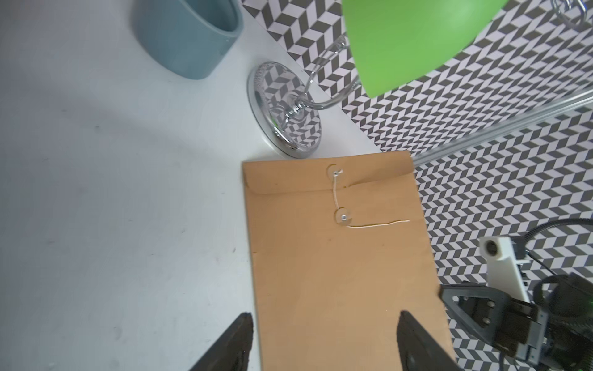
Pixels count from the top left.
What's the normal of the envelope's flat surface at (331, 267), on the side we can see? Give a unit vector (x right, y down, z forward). [0.05, -0.22, -0.97]
